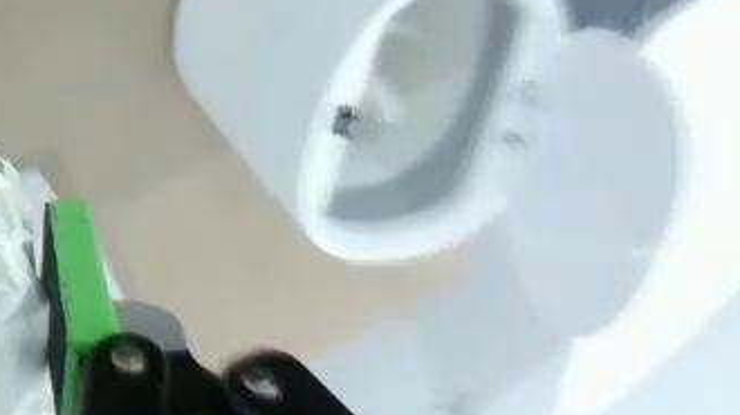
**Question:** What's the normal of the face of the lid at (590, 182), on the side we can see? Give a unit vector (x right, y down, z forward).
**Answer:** (-0.89, -0.18, -0.42)

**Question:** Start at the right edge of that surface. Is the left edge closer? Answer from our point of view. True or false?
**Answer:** False

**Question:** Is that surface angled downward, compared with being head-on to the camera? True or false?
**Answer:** False

